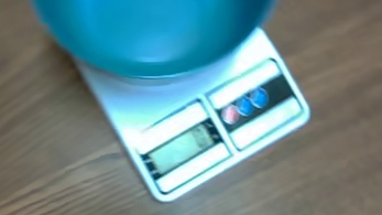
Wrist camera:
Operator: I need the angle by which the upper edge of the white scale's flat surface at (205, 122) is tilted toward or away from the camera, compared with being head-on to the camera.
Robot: Away by 7°
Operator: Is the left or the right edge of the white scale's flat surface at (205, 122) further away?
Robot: Right
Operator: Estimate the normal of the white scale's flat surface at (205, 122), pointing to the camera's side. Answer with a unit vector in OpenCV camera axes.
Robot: [0.18, -0.16, -0.97]
